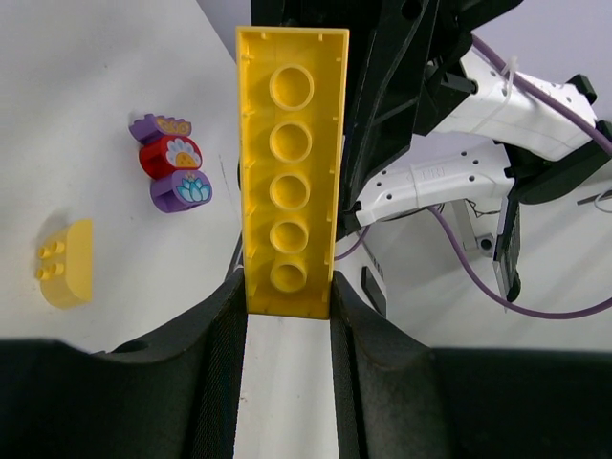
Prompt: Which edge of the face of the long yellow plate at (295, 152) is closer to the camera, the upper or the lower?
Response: Upper

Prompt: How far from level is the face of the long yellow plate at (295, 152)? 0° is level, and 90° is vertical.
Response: 76 degrees

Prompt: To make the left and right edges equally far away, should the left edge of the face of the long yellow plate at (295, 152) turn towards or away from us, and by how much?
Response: Turn it 4 degrees towards us

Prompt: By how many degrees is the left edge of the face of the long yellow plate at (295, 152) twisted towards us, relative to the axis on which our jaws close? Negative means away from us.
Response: -2

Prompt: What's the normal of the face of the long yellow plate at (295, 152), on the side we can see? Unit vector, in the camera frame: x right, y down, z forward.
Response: x=-0.04, y=0.37, z=-0.93

